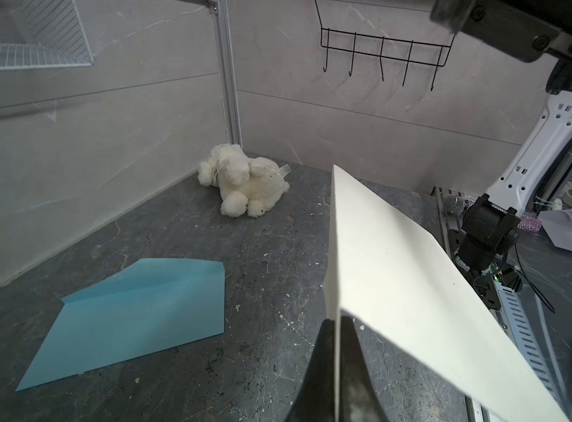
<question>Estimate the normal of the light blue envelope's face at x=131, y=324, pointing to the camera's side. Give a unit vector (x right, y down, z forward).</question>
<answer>[-0.01, -0.80, -0.59]</answer>
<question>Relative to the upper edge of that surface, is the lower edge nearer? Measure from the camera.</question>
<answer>yes</answer>
